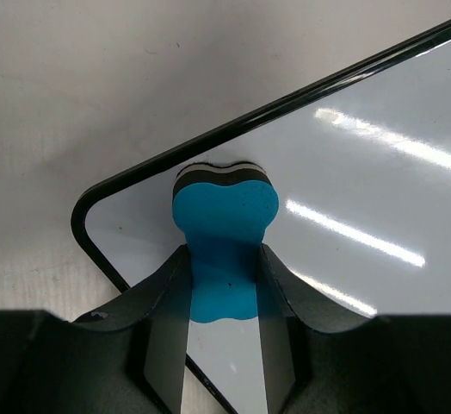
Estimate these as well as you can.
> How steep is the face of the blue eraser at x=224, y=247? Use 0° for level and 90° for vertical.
37 degrees
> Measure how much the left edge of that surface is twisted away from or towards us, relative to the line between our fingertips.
4 degrees towards us
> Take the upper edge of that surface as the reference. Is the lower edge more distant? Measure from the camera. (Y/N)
Y
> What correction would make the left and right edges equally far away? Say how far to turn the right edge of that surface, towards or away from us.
turn it 4 degrees towards us
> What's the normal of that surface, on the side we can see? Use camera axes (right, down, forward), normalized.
(0.06, 0.43, -0.90)
